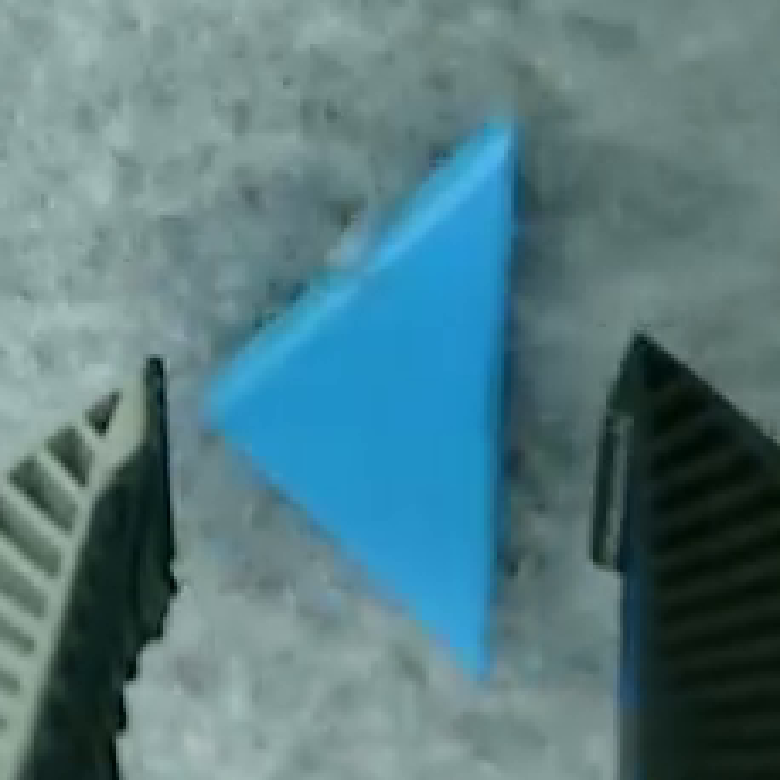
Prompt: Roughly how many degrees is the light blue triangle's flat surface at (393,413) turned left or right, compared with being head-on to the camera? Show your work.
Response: Normal (right, down, forward): x=0.07, y=0.40, z=-0.91
Result: right by 5°

